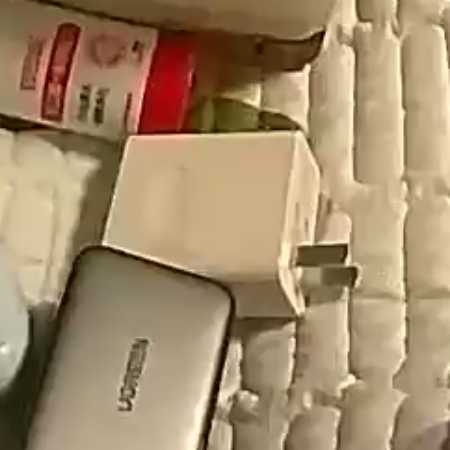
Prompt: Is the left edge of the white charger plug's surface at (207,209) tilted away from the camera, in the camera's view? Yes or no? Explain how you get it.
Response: Normal (right, down, forward): x=-0.26, y=-0.49, z=-0.83
Result: Yes.

